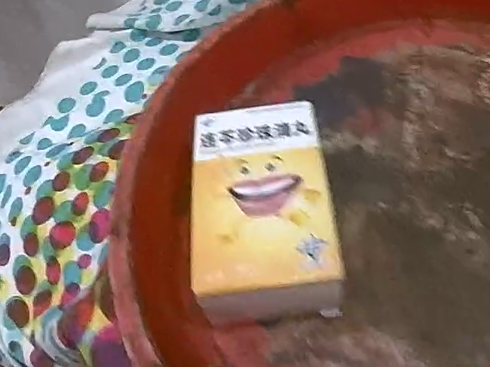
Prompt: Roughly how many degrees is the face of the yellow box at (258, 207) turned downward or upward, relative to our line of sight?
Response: 34 degrees upward

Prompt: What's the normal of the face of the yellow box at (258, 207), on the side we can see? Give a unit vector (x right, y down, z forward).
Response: (-0.13, -0.60, -0.79)

